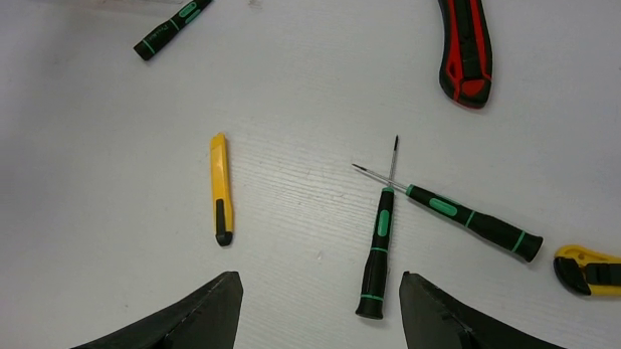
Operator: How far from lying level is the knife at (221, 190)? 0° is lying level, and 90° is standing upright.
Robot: 1°
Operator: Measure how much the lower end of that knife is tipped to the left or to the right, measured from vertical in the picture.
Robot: 4° right
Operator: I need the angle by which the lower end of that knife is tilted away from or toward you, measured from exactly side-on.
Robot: 25° toward
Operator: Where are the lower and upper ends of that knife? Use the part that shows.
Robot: (226, 245) and (217, 133)
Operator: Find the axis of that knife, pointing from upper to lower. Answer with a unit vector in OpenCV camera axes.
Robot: (0.14, 0.89, -0.43)
